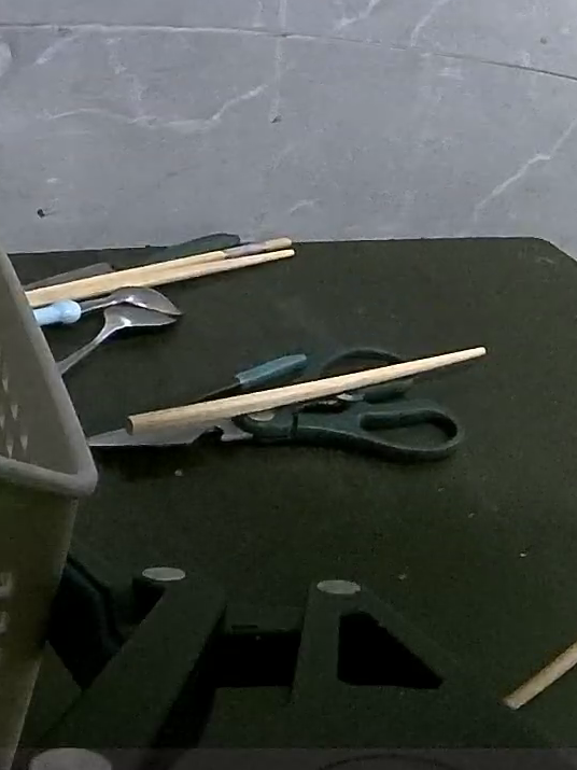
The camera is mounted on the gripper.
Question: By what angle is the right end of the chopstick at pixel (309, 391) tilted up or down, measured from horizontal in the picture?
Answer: 12° up

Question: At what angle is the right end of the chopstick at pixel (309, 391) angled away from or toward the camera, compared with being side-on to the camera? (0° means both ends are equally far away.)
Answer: 42° away

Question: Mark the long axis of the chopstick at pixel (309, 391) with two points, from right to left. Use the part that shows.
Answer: (486, 350) and (127, 427)

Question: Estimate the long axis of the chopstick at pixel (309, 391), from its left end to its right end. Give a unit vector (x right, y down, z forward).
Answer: x=0.78, y=-0.14, z=0.62

